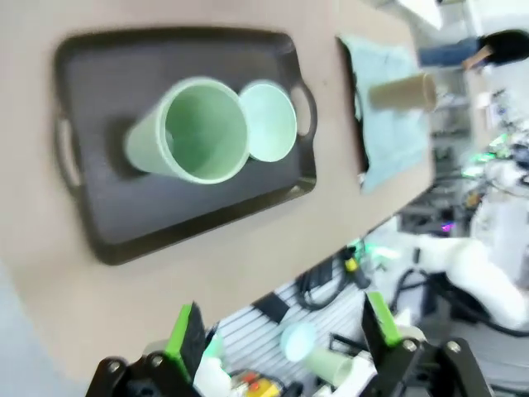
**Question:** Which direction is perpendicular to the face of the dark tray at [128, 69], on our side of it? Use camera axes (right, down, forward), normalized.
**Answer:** (0.63, 0.07, -0.77)

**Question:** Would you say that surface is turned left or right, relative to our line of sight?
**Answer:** right

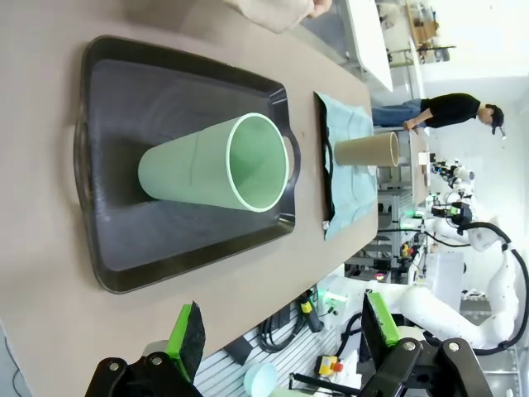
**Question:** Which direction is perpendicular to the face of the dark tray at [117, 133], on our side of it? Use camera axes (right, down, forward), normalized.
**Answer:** (0.80, 0.00, -0.60)

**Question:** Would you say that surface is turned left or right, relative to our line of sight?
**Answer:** right

